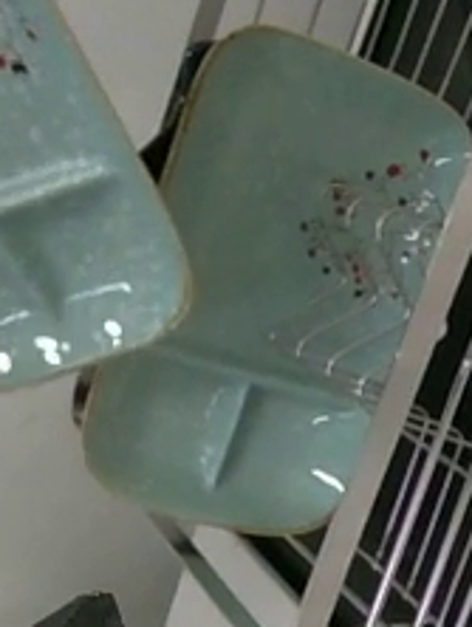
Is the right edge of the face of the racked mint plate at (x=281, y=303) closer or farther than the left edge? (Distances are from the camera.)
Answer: Farther
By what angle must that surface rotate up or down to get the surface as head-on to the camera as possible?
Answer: Turn it down by 2 deg
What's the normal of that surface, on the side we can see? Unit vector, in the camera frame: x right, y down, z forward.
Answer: [0.17, -0.03, -0.98]
